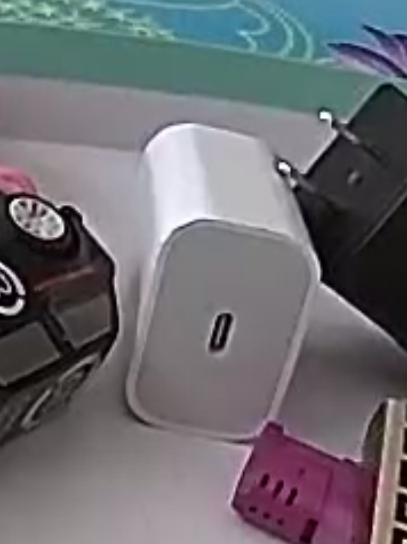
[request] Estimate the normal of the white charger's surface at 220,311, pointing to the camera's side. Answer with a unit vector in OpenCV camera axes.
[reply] x=0.05, y=0.45, z=-0.89
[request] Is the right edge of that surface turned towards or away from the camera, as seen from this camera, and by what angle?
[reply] 4° away
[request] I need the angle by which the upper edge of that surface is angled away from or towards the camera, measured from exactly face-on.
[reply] 28° towards
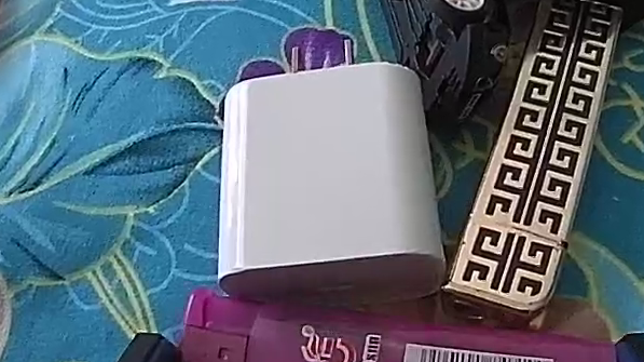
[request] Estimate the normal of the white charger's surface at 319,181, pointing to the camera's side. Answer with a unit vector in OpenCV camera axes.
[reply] x=-0.18, y=-0.44, z=-0.88
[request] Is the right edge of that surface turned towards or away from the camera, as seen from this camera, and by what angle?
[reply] 12° towards
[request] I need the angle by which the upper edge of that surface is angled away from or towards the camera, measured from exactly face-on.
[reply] 27° away
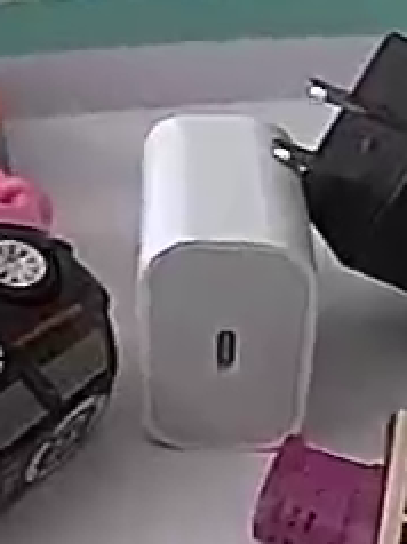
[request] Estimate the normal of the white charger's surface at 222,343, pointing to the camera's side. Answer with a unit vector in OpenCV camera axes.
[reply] x=0.01, y=0.56, z=-0.83
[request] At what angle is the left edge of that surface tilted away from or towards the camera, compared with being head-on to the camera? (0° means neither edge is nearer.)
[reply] 2° towards
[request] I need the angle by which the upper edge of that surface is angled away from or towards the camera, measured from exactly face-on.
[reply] 37° towards
